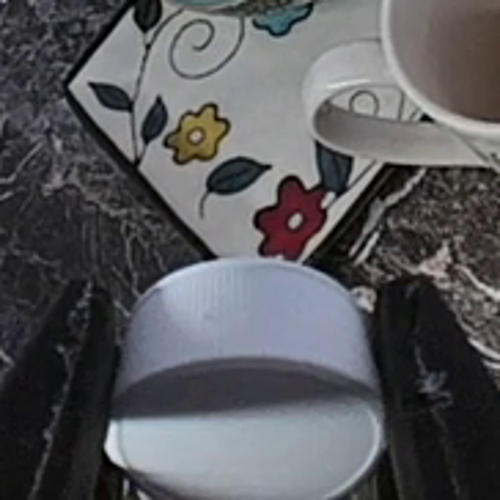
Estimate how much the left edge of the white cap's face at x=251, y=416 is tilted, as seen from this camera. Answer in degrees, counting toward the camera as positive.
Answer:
-1
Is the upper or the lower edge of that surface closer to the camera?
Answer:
The upper edge.
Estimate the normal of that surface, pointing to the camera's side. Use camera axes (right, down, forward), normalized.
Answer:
x=-0.01, y=0.58, z=-0.82
